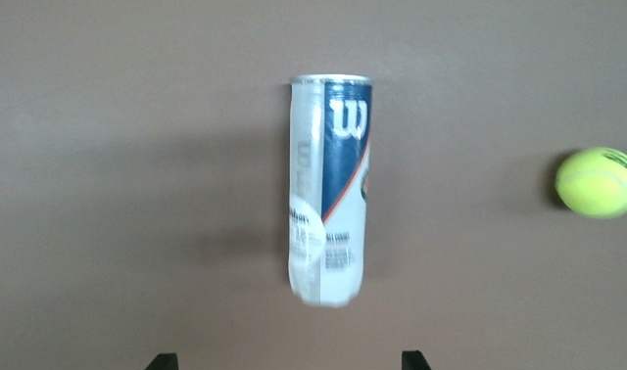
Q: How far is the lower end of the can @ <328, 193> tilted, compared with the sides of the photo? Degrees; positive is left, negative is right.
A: 1
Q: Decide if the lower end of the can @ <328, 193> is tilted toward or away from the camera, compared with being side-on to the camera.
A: Away
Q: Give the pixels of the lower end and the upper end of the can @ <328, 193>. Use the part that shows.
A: <326, 306> and <331, 75>
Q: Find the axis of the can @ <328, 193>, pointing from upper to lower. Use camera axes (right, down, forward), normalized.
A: (-0.01, 0.98, 0.22)
